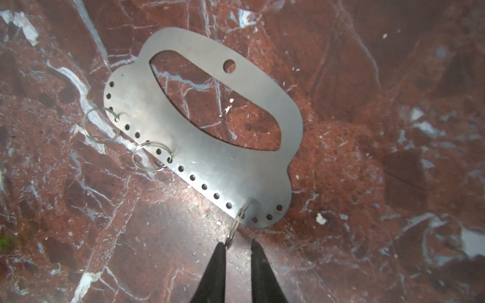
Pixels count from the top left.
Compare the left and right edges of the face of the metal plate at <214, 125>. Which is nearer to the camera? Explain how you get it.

Normal (right, down, forward): [-0.16, 0.05, -0.99]
Result: The right edge.

